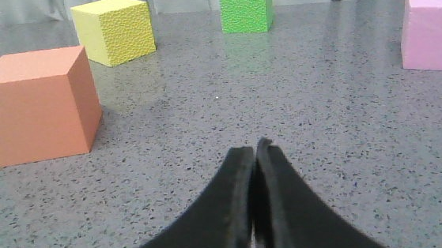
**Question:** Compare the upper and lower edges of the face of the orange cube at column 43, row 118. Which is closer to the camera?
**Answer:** upper

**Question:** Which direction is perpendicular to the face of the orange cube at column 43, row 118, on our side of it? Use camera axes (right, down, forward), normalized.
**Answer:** x=0.15, y=0.50, z=-0.85

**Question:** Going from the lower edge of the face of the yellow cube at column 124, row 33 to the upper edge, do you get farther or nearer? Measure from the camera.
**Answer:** nearer

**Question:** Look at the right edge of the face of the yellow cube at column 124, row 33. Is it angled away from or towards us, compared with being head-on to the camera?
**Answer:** away

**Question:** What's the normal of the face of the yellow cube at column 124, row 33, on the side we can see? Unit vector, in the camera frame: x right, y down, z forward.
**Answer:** x=0.69, y=0.31, z=-0.65

